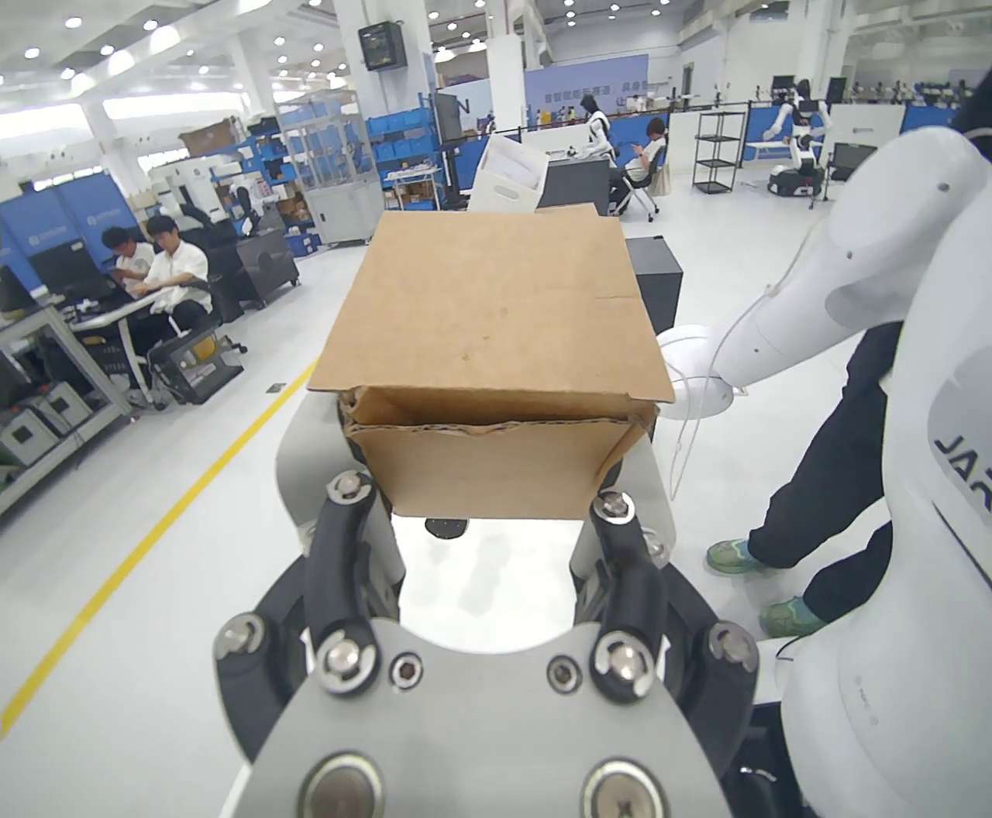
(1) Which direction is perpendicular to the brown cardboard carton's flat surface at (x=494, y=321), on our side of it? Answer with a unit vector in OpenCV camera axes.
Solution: x=-0.01, y=-0.55, z=-0.84
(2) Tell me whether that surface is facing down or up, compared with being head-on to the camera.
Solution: Up
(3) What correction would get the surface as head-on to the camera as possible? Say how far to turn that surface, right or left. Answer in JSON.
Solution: {"turn": "right", "degrees": 1}
